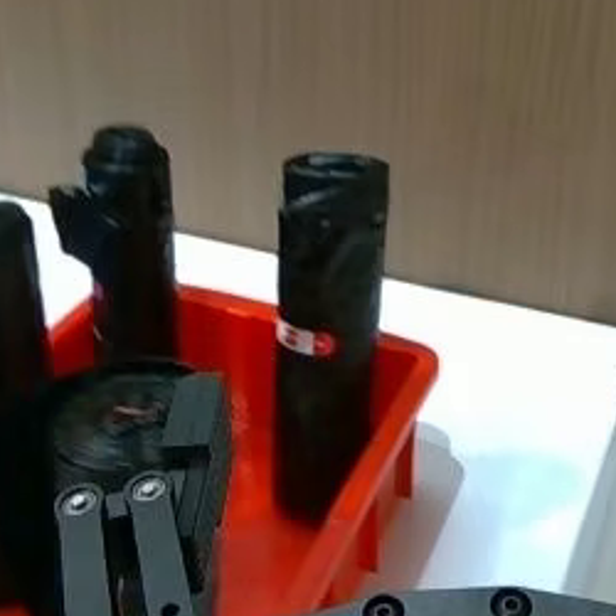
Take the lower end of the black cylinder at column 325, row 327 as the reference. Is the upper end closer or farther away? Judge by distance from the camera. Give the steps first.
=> Ends: upper column 331, row 153; lower column 319, row 517
Axis, lower to upper (right, down, forward): (0.02, -0.90, -0.43)
Result: closer
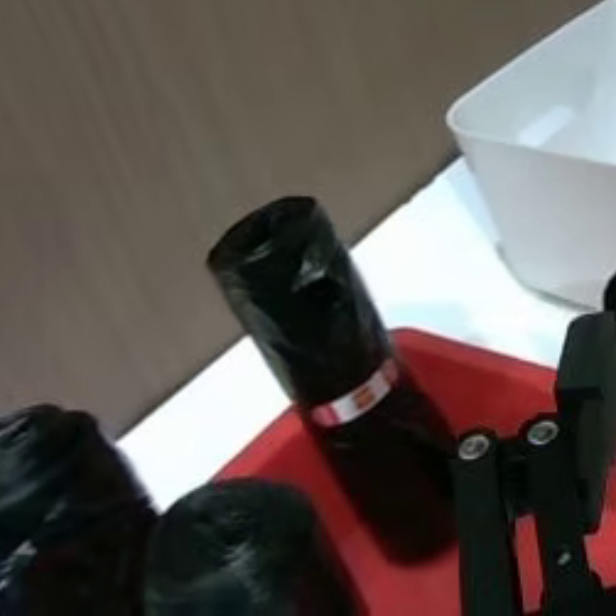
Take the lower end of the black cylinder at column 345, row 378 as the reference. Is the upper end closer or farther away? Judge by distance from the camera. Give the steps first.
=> Ends: upper column 251, row 213; lower column 442, row 548
Axis, lower to upper (right, down, forward): (-0.44, -0.77, -0.46)
Result: closer
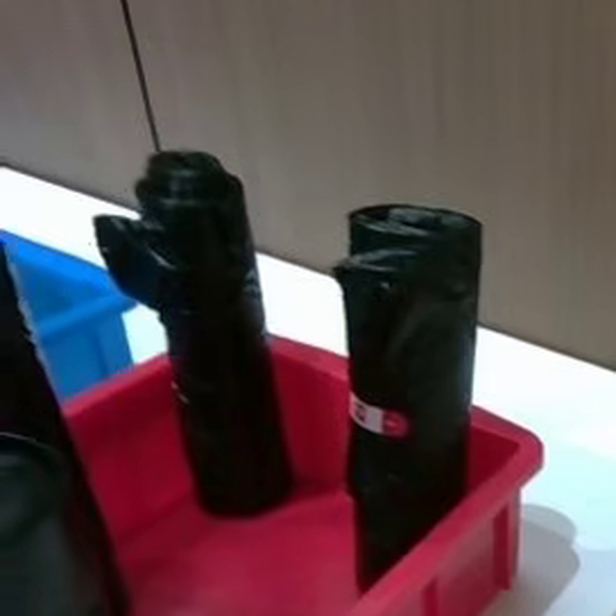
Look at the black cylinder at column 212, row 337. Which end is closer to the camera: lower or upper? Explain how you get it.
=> Ends: lower column 252, row 513; upper column 170, row 152
Axis, upper to lower (right, down, forward): (0.12, 0.89, 0.44)
Result: the upper end
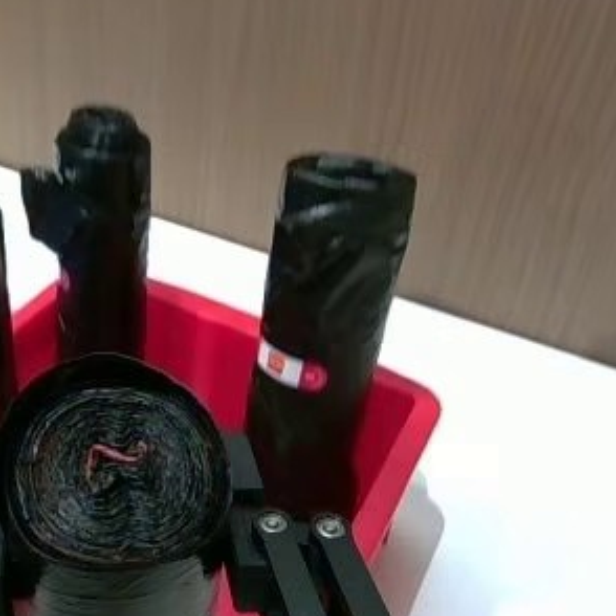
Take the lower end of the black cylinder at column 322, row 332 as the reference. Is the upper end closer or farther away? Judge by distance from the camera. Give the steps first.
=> Ends: upper column 359, row 158; lower column 284, row 512
Axis, lower to upper (right, down, forward): (0.18, -0.87, -0.47)
Result: closer
